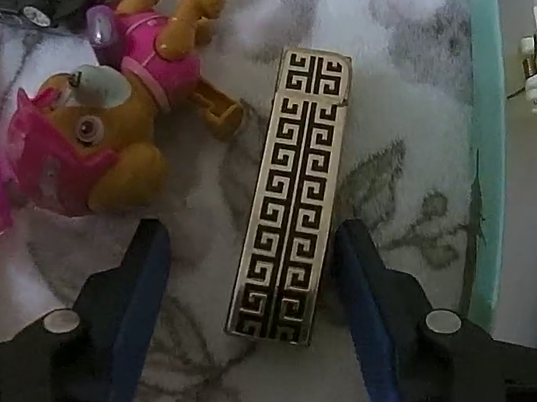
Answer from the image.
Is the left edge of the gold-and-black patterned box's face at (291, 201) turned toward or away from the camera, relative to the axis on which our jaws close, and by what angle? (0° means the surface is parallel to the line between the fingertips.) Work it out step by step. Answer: Normal (right, down, forward): x=-0.02, y=-0.26, z=-0.97
Line between the fingertips: x=1.00, y=0.00, z=0.05
Result: away from the camera by 3 deg
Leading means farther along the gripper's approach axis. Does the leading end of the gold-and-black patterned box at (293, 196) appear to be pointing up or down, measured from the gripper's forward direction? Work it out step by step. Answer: Ends: upper (316, 49); lower (266, 342)
Axis, lower to upper (right, down, forward): x=0.17, y=-0.95, z=0.25
Fingers: x=-0.04, y=-0.44, z=0.90
Result: up
